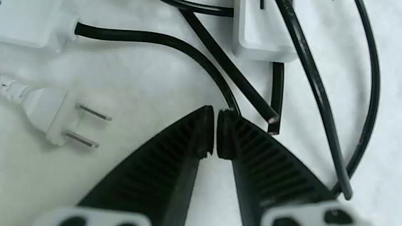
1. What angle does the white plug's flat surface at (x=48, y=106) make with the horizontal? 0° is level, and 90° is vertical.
2°.
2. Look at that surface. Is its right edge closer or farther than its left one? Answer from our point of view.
Closer.
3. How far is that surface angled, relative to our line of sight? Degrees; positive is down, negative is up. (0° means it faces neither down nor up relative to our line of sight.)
-4
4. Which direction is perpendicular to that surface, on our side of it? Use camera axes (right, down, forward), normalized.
x=-0.08, y=-0.03, z=-1.00
